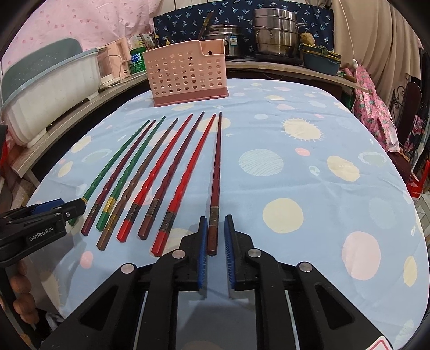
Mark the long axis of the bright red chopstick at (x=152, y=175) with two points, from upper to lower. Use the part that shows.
(x=192, y=114) and (x=119, y=241)
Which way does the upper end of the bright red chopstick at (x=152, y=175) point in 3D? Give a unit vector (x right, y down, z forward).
(0.17, -0.69, 0.70)
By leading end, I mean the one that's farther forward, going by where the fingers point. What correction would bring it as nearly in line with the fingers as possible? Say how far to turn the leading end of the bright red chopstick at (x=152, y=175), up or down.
Turn it 32 deg down
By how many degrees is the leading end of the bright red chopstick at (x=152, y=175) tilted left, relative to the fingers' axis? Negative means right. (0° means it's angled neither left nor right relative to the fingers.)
-11
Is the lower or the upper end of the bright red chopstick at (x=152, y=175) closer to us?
Lower
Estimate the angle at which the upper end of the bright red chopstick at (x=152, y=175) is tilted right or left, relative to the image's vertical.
30 deg right
